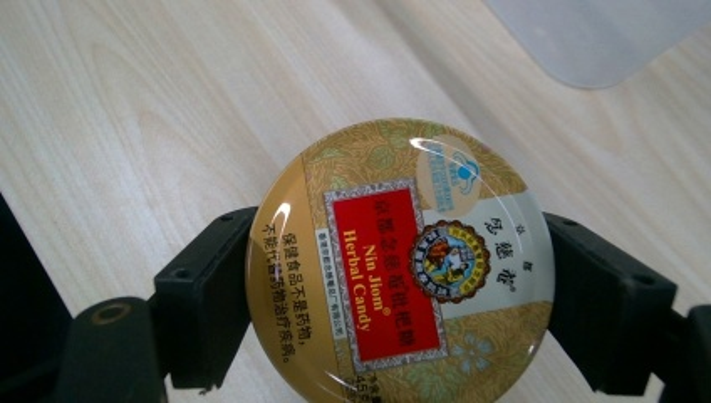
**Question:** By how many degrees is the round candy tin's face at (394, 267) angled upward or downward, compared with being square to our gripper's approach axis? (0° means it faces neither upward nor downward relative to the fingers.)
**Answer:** Up by 22 degrees.

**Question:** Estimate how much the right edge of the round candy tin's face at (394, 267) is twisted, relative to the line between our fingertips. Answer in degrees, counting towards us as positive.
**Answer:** 1

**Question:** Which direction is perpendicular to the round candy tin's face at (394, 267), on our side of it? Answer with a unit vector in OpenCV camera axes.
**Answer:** [-0.01, -0.08, -1.00]

